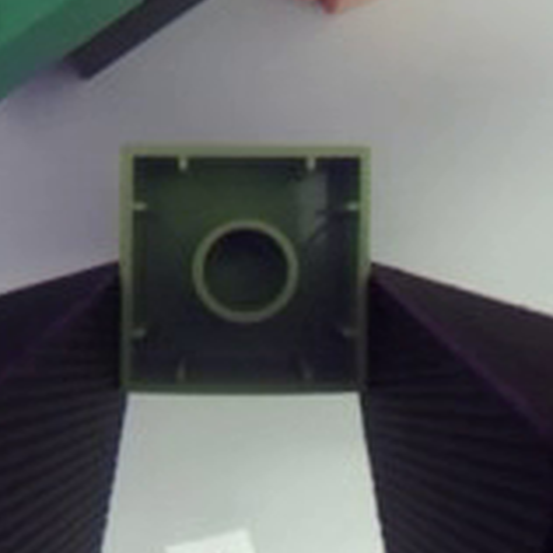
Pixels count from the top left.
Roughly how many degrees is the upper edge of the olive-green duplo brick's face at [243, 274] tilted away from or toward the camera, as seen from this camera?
Toward by 1 deg.
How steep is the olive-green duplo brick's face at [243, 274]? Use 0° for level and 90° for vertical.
5 deg.
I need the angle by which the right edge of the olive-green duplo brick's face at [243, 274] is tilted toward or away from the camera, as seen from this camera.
Toward by 4 deg.
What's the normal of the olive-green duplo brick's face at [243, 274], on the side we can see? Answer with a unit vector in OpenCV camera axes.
[-0.03, 0.01, -1.00]
